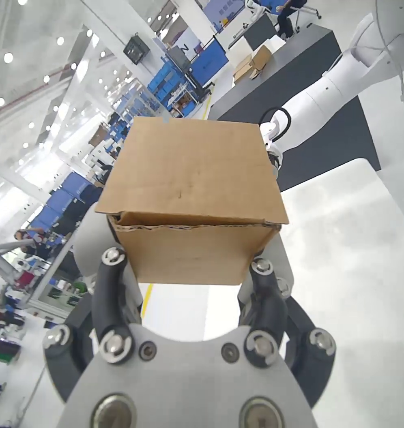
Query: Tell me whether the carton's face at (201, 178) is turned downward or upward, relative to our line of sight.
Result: Up.
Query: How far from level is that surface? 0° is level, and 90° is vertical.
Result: 47°.
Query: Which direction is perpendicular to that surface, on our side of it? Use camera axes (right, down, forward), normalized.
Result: [0.09, -0.58, -0.81]
